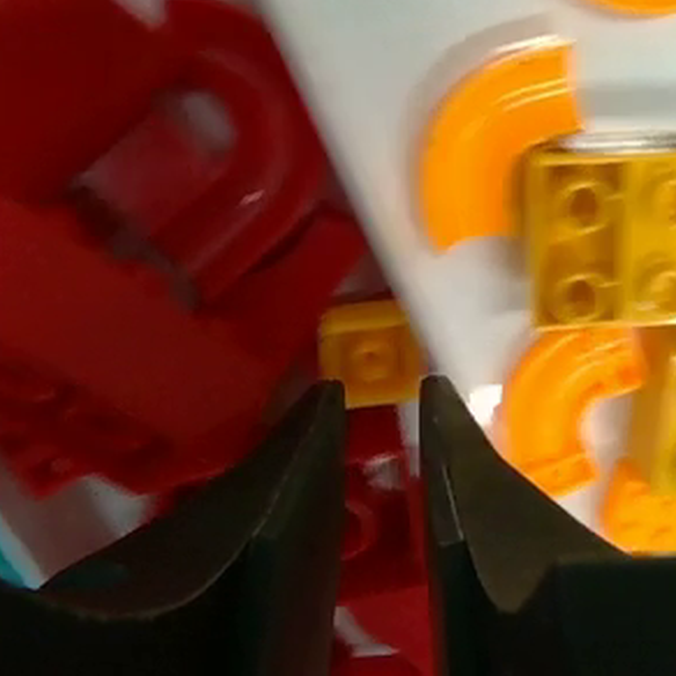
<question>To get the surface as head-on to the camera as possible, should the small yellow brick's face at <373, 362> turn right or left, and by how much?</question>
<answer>turn it right by 2 deg</answer>
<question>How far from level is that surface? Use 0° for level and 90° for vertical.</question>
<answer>4 deg</answer>
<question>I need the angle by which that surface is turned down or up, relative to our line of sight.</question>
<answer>down by 24 deg</answer>
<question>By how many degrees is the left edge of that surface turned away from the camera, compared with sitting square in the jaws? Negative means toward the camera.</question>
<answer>-1</answer>
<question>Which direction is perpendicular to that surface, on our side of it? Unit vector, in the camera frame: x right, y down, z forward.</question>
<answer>x=-0.07, y=0.38, z=-0.92</answer>
